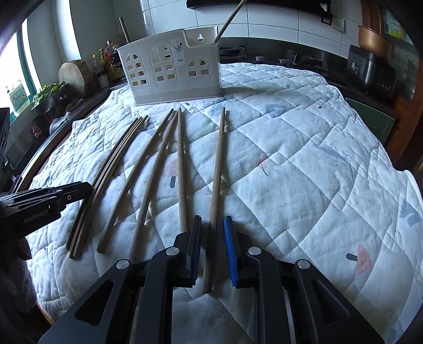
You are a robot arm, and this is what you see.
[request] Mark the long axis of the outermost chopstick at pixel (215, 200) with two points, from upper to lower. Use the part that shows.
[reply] (223, 107) and (205, 293)
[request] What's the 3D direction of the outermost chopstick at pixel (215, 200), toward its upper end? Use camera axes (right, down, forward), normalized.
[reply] [0.10, -0.75, 0.66]
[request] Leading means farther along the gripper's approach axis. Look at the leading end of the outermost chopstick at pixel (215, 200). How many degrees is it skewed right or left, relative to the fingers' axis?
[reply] 7° right
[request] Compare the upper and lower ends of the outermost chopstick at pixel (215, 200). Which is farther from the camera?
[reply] Upper
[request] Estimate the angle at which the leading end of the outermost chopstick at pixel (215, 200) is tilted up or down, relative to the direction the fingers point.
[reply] 37° up
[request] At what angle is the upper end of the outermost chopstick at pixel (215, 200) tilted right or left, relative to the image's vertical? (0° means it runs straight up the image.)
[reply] 6° right
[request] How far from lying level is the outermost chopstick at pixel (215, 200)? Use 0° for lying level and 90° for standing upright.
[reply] 0°
